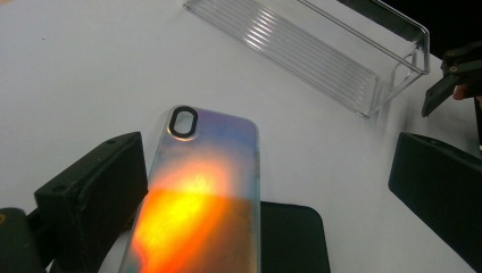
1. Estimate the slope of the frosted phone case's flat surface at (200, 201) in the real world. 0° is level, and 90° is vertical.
2°.
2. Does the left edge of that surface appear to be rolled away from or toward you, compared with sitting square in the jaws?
Toward.
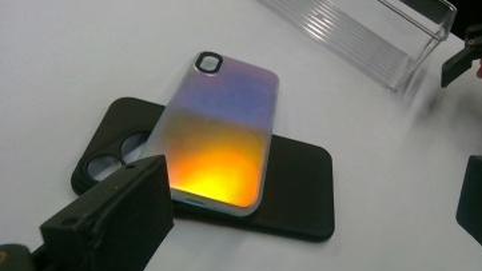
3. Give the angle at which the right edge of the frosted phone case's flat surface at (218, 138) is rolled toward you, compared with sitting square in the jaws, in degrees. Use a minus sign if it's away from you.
-18
